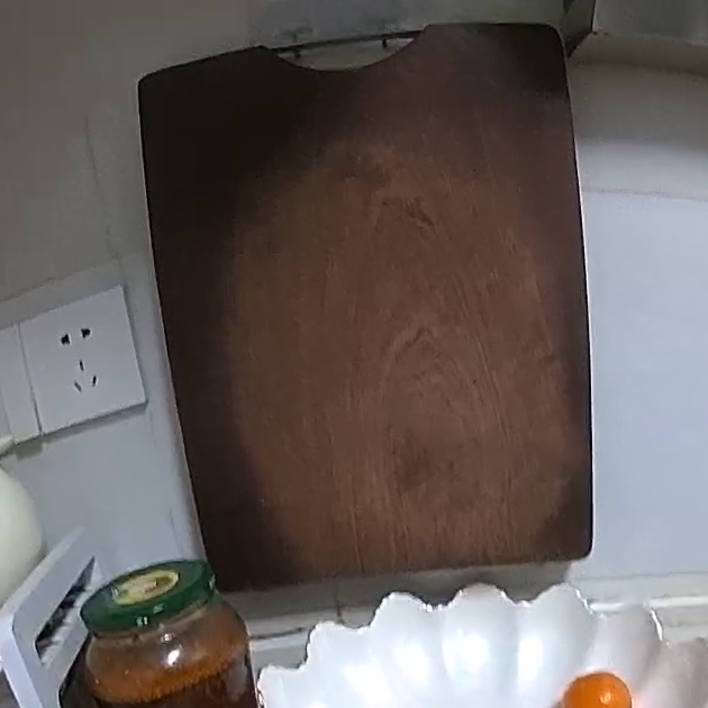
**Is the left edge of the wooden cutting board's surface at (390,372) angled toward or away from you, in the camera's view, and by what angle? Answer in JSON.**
{"direction": "away", "degrees": 1}

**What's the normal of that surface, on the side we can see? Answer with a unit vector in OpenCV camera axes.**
(-0.07, 0.04, -1.00)

